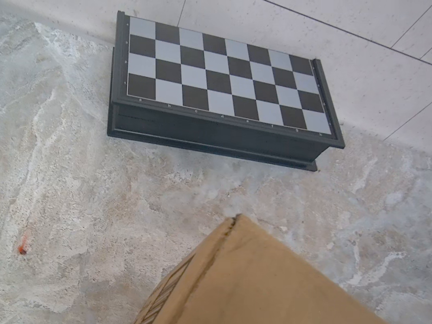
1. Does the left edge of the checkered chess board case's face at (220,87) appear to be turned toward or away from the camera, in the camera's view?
Toward
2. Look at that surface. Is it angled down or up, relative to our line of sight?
Up
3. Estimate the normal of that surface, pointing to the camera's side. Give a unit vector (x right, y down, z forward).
x=0.43, y=-0.59, z=-0.69
